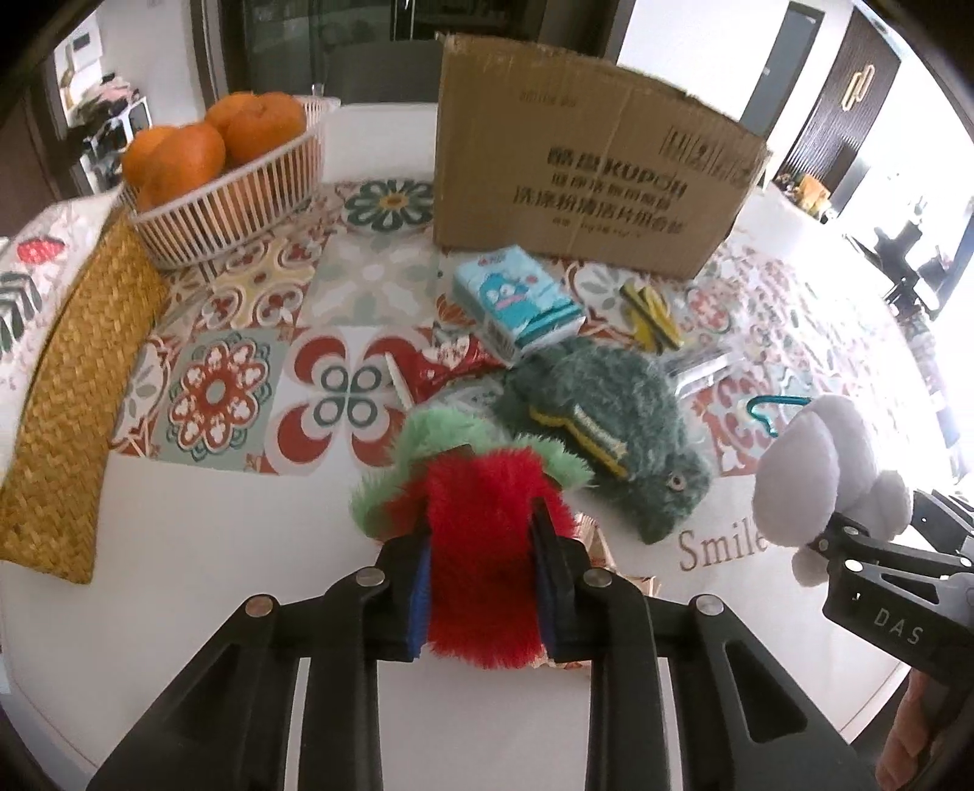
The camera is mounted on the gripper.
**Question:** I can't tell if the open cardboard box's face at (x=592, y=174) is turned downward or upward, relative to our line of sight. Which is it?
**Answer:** Down

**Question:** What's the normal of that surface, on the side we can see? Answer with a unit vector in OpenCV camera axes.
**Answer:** [0.04, 0.88, -0.48]

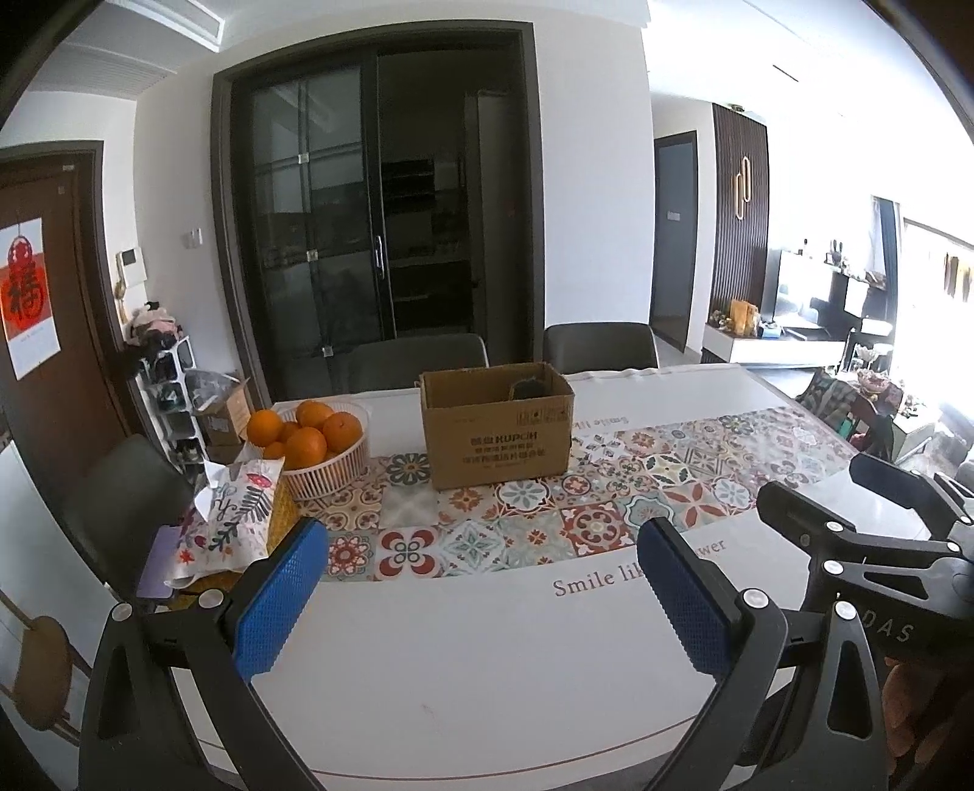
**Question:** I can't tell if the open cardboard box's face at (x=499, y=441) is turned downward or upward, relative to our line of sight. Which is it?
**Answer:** Down

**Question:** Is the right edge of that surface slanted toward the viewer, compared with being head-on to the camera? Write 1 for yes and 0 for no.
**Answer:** 0

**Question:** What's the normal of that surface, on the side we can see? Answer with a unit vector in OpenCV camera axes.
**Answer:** [0.15, 0.45, -0.88]

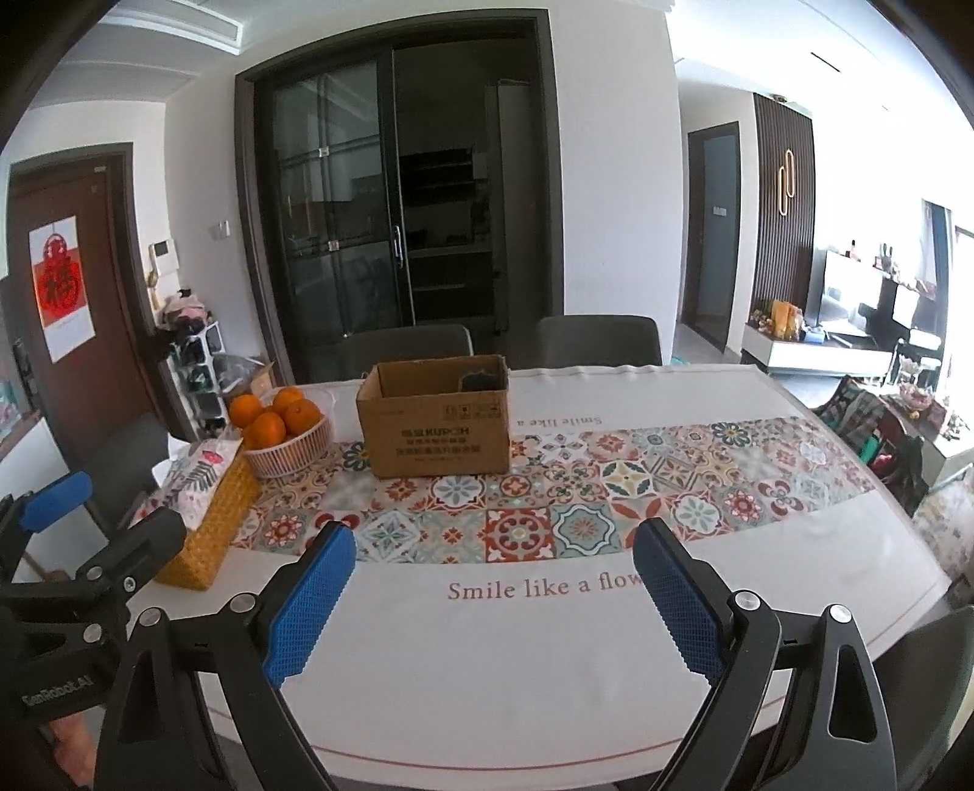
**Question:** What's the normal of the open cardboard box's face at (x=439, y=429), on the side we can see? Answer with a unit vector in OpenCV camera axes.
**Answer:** [0.01, 0.47, -0.88]

